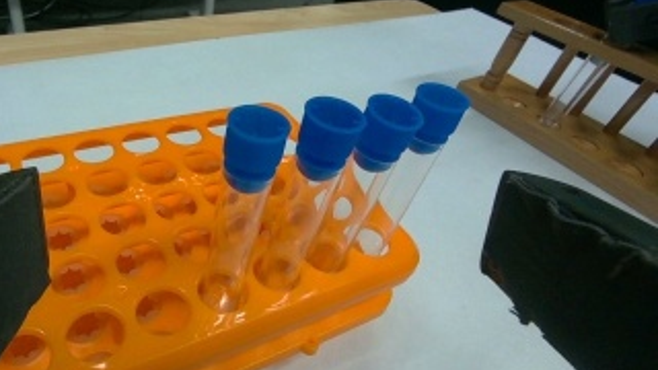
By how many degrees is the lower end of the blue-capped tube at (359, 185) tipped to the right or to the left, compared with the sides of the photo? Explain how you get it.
Ends: lower (317, 268); upper (403, 99)
Result: 27 deg to the left
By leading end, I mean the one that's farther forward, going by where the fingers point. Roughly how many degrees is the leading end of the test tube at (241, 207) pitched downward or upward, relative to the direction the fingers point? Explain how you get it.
Ends: lower (217, 311); upper (264, 106)
Axis, upper to lower (right, down, forward): [-0.28, 0.67, 0.69]
Fingers: [-0.22, -0.33, 0.92]
Result: 62 deg downward
